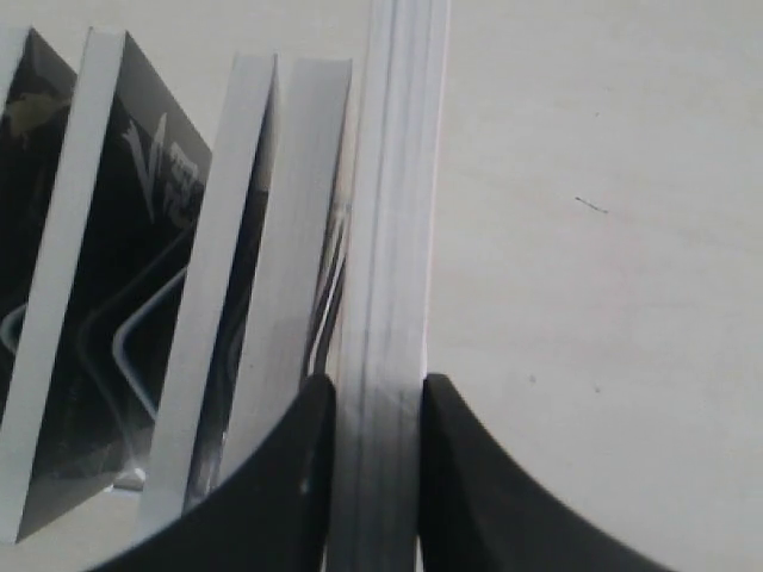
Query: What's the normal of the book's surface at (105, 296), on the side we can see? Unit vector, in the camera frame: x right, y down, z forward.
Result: x=0.99, y=0.13, z=0.05
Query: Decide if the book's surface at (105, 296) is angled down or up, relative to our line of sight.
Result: Down
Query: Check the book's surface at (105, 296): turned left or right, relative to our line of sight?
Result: Right
